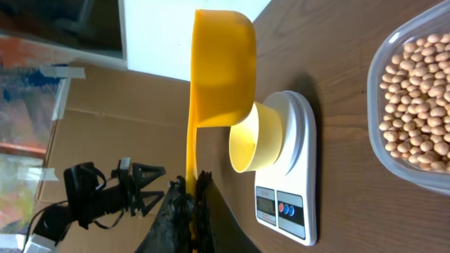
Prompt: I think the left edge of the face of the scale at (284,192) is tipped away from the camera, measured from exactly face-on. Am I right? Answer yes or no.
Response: Yes.

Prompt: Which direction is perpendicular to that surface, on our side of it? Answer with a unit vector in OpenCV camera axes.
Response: [-0.95, -0.02, -0.33]

